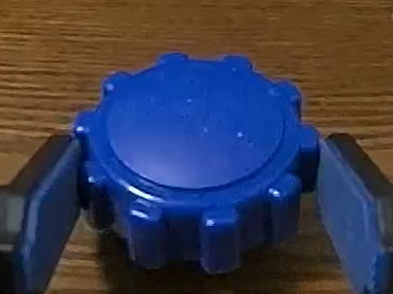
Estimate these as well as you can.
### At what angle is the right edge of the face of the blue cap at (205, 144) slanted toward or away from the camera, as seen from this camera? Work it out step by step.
Normal (right, down, forward): [0.05, -0.63, -0.77]
Result: 4° away from the camera

